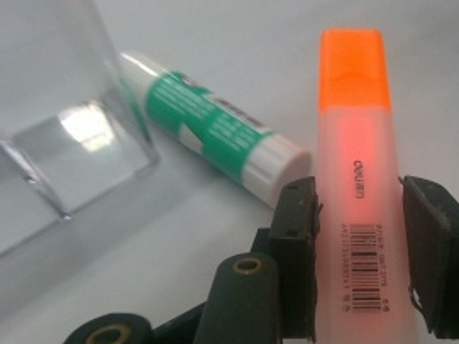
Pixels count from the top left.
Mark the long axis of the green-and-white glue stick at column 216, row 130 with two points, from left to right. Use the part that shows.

column 118, row 62 and column 298, row 187

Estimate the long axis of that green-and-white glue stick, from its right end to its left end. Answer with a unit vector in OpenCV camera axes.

[-0.68, -0.51, 0.53]

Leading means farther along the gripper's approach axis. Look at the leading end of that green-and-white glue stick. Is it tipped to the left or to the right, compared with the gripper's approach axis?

left

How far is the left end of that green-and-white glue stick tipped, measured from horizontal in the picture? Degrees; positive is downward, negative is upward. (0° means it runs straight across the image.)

-35

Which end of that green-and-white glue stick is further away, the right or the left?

left

